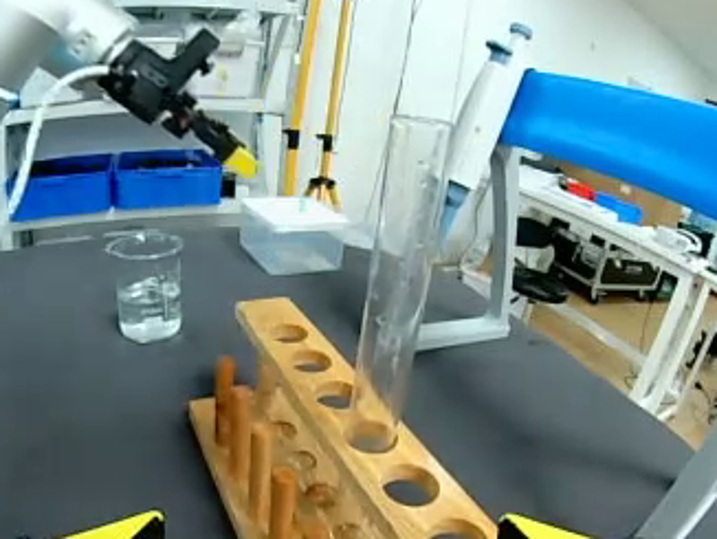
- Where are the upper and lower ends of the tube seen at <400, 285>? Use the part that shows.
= <426, 119> and <369, 451>
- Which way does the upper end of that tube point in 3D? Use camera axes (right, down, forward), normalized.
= [0.13, -0.94, -0.32]
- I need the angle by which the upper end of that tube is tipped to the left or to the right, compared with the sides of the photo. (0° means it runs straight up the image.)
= To the right by 10 deg
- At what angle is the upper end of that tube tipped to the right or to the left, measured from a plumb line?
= To the left by 1 deg
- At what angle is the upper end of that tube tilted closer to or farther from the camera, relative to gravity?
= Farther from the camera by 2 deg
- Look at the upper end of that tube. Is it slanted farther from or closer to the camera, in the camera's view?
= Closer to the camera
